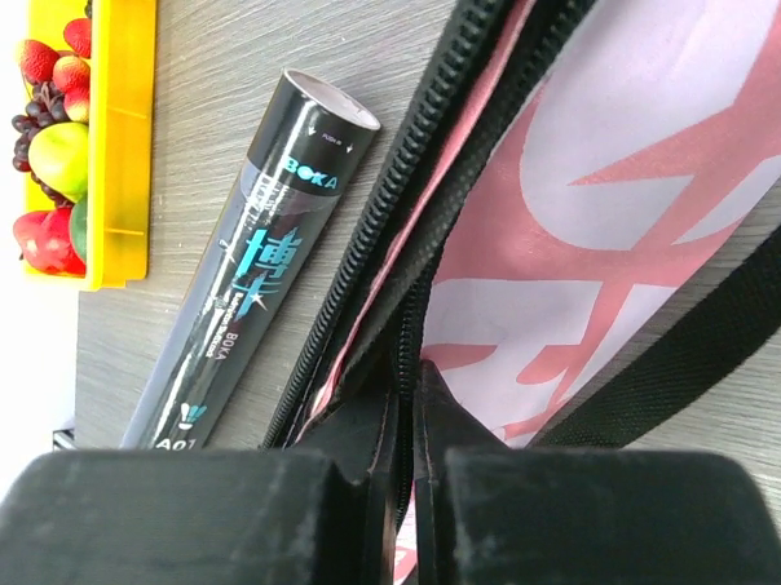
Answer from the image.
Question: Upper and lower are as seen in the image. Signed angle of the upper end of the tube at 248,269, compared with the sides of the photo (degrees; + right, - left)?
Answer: 25

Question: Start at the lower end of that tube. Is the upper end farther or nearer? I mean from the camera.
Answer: nearer

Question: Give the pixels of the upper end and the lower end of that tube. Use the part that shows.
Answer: 334,87 and 159,459

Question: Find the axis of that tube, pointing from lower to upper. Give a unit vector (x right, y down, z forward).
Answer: x=0.49, y=-0.75, z=-0.44

